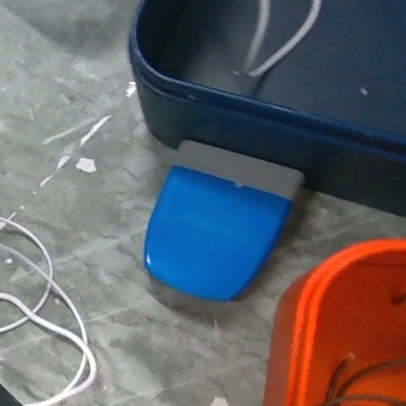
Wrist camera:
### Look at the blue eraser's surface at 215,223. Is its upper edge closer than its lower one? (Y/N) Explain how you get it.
Normal (right, down, forward): (-0.03, -0.19, -0.98)
Result: N

